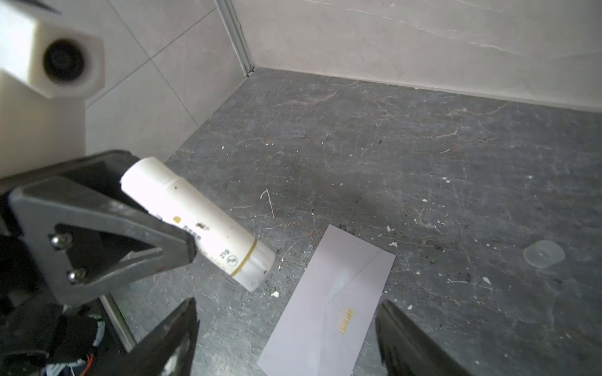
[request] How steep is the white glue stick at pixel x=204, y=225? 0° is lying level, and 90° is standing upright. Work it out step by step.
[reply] Ends: left x=133, y=164; right x=266, y=278
Axis, right to left (right, down, forward): x=-0.72, y=-0.66, z=-0.20
Up: x=-0.22, y=-0.55, z=-0.81
Result: 43 deg.
